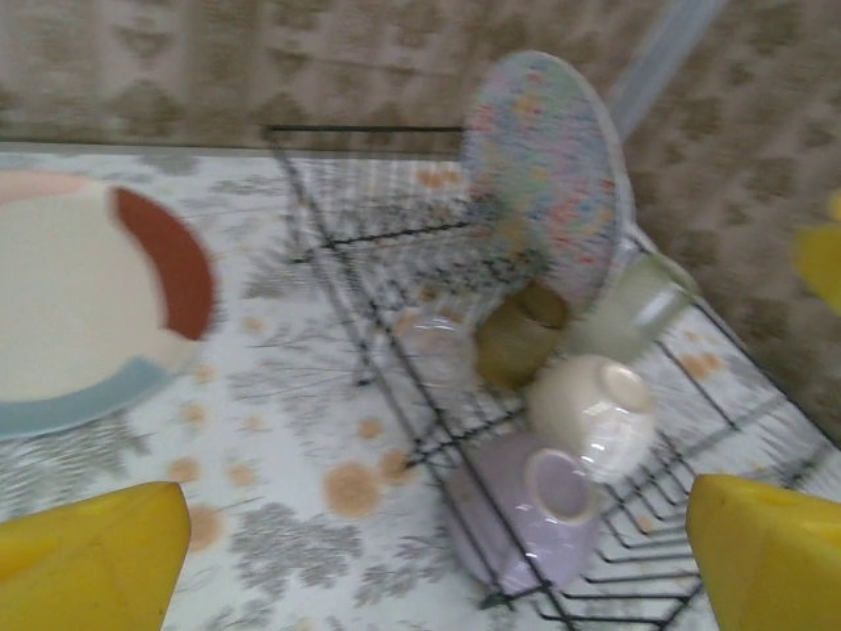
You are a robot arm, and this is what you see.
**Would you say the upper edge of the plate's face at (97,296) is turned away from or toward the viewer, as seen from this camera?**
away from the viewer

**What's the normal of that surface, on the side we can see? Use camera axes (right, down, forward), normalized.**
x=0.31, y=-0.62, z=-0.73

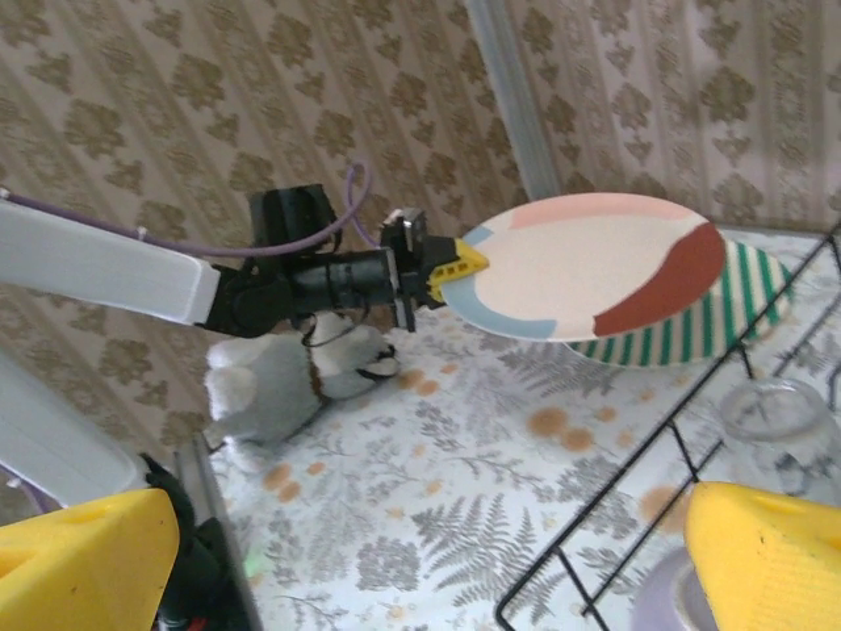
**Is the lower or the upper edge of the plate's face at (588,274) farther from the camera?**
the upper edge

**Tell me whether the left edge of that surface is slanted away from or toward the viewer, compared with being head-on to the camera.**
away from the viewer

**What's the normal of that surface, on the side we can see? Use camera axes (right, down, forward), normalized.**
x=-0.26, y=-0.79, z=-0.55

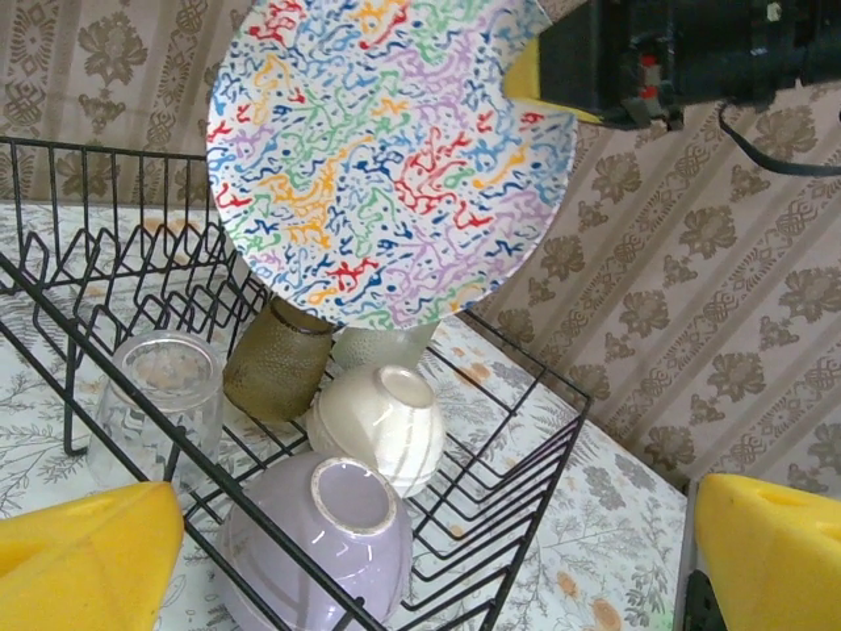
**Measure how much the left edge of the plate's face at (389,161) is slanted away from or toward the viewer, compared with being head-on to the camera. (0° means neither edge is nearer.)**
18 degrees away from the viewer

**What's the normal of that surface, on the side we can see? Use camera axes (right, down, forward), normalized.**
x=-0.24, y=0.08, z=-0.97

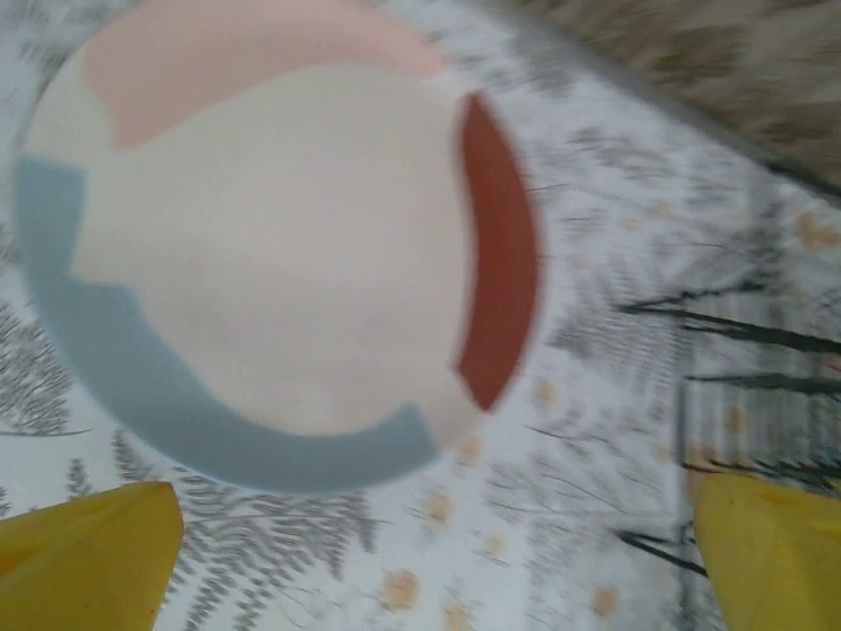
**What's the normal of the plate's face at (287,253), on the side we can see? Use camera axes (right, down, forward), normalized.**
x=0.40, y=-0.15, z=-0.90

